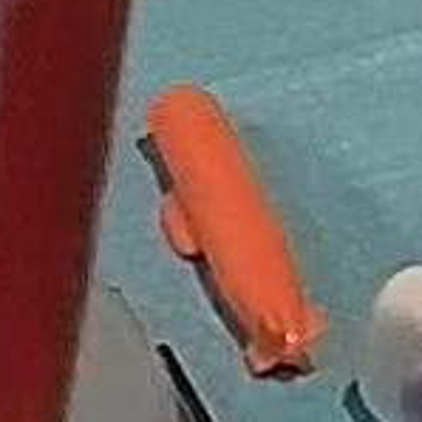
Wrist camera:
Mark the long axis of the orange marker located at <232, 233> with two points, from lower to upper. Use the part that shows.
<295, 374> and <166, 92>
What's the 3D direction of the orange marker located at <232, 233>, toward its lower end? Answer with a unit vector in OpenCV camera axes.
(0.29, 0.62, -0.73)
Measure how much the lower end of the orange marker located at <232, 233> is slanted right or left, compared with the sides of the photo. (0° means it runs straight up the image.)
Right by 25 degrees.
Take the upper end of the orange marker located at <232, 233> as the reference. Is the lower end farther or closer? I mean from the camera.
Closer.
